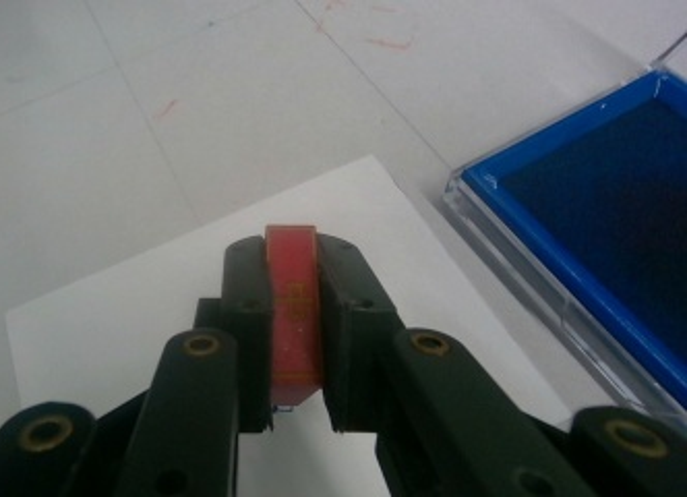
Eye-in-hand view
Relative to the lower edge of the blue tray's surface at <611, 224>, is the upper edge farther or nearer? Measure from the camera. Farther
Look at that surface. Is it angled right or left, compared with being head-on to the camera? Right
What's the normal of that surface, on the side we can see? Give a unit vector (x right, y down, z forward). x=0.07, y=-0.46, z=-0.88
